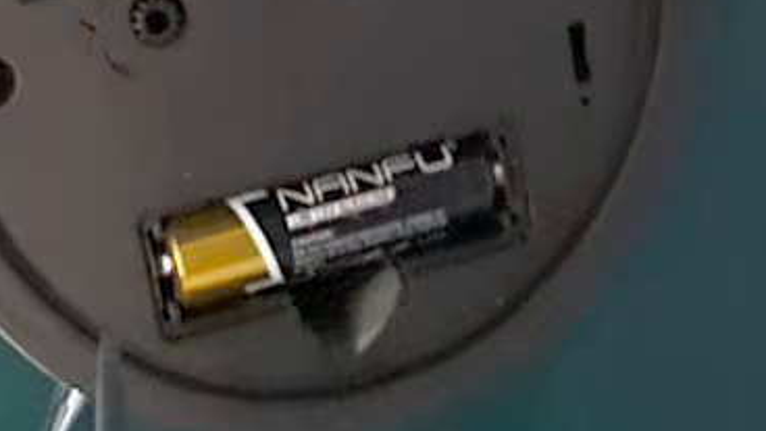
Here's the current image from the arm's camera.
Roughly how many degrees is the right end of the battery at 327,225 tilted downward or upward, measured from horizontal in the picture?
16 degrees upward

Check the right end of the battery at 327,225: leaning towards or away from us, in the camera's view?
away from us

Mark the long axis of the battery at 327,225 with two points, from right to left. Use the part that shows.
513,173 and 150,275

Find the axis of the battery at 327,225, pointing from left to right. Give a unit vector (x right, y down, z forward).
[0.91, -0.24, 0.35]

